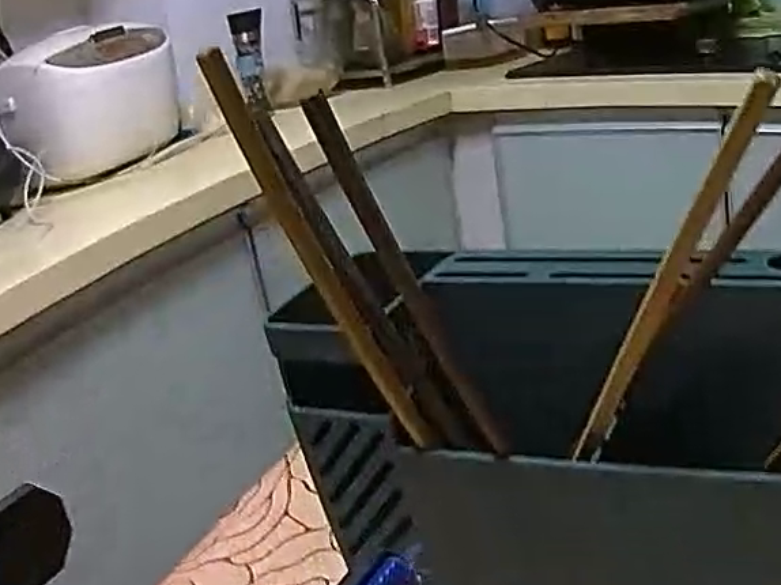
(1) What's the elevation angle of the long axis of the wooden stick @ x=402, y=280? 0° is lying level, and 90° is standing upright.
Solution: 71°
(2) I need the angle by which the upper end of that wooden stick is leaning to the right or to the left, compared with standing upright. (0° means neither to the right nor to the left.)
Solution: To the left by 14°
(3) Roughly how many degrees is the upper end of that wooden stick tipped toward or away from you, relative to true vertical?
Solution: Toward me by 14°
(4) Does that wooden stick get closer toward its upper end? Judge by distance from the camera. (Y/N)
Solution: Y
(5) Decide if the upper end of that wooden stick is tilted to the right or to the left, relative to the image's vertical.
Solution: To the left
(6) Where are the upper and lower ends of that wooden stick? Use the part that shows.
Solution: x=313, y=96 and x=502, y=459
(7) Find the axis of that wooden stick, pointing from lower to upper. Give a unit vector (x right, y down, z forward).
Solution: (-0.42, -0.74, -0.53)
